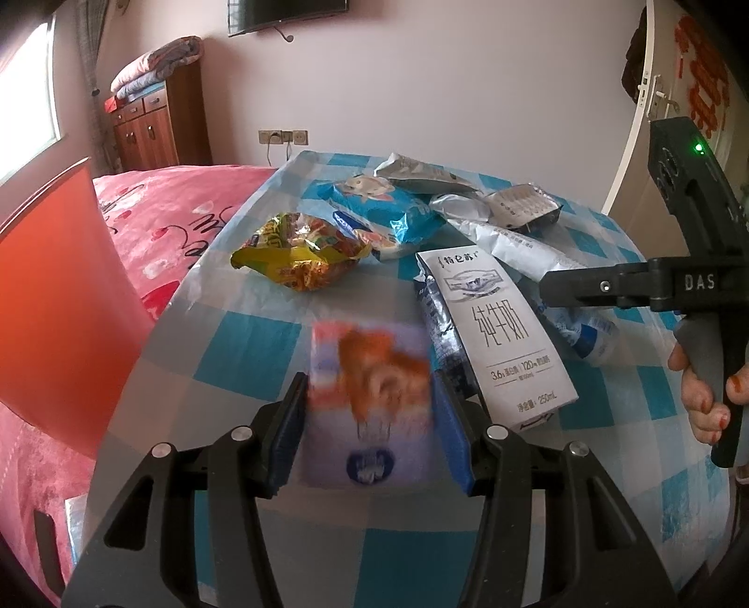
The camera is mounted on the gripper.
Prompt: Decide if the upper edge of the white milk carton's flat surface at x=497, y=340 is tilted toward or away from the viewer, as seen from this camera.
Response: Away.

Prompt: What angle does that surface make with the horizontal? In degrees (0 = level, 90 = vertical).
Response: 10°.

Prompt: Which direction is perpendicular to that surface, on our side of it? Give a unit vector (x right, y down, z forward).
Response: (-0.08, -0.65, -0.76)

